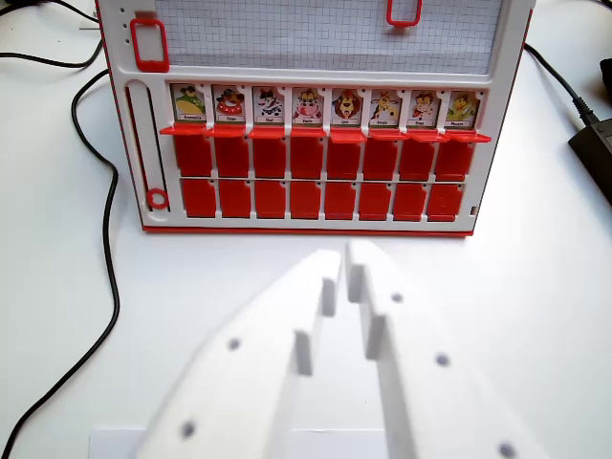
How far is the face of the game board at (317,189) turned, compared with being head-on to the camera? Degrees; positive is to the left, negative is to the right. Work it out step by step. Normal (right, down, forward): (0.03, 0.45, -0.89)
Result: -4
